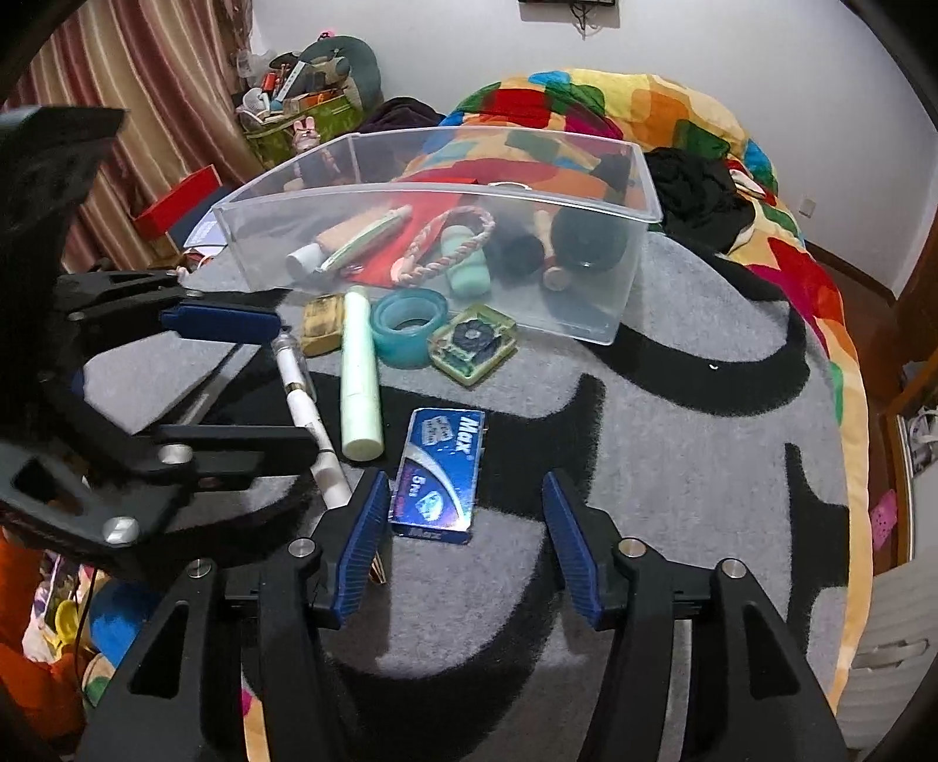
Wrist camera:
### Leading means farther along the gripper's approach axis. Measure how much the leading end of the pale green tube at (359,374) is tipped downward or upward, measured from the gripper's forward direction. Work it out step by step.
Ends: upper (356,286); lower (365,461)
Axis, lower to upper (right, down, forward): x=-0.24, y=-0.72, z=0.65
Fingers: x=-0.02, y=-0.23, z=0.97
Result: 34 degrees up

